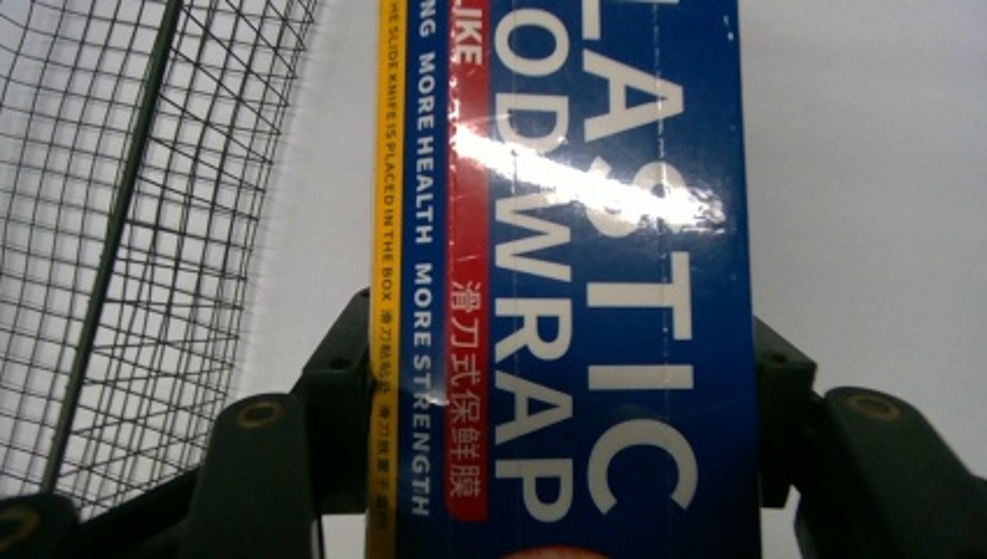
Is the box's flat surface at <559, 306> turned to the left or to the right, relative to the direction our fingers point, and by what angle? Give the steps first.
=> Normal (right, down, forward): x=-0.03, y=-0.09, z=-1.00
Fingers: x=-0.01, y=-0.31, z=0.95
Result: 2 degrees left
